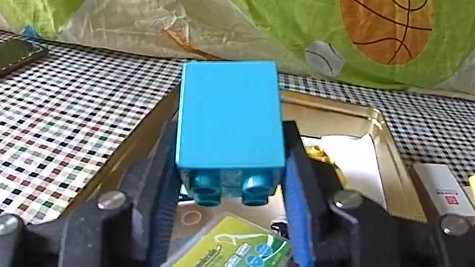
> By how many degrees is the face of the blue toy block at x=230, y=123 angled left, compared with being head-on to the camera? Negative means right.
2
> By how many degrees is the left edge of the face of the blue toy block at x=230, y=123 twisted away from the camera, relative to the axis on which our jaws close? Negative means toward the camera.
2
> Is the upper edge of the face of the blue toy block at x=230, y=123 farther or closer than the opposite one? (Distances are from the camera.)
Farther
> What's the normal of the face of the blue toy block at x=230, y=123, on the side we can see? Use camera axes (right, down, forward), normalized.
[-0.01, -0.42, -0.91]
